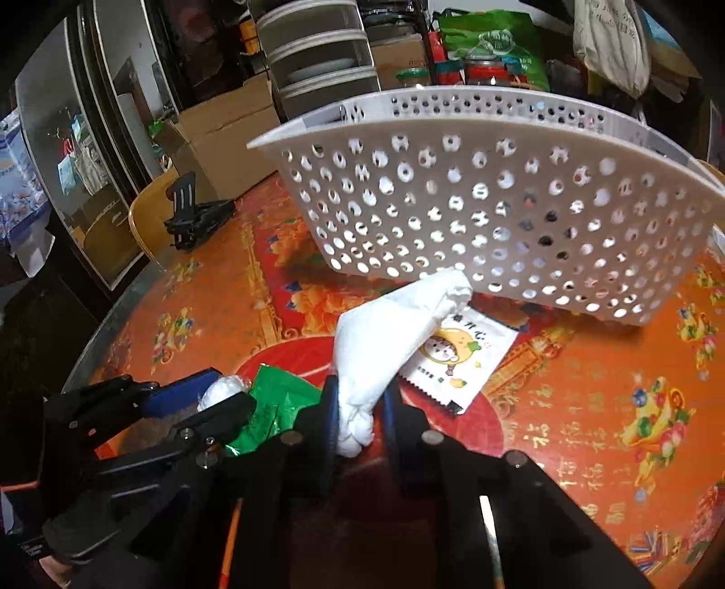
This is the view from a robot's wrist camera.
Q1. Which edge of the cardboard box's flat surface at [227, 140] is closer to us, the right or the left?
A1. Left

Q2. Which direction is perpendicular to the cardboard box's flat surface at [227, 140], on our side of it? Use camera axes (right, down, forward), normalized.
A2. [0.84, 0.22, -0.49]

